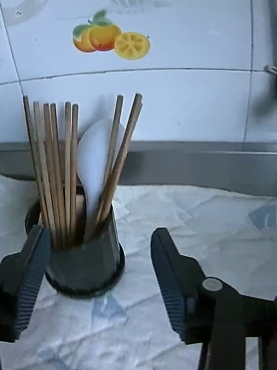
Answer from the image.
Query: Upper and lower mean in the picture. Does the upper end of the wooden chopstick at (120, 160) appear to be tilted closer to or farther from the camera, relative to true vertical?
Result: farther
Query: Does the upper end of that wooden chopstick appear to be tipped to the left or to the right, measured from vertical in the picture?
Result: right
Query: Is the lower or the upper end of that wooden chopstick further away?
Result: lower
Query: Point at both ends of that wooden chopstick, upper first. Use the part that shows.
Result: (140, 93) and (99, 226)
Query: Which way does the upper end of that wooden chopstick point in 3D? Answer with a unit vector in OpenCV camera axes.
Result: [0.31, -0.93, -0.20]
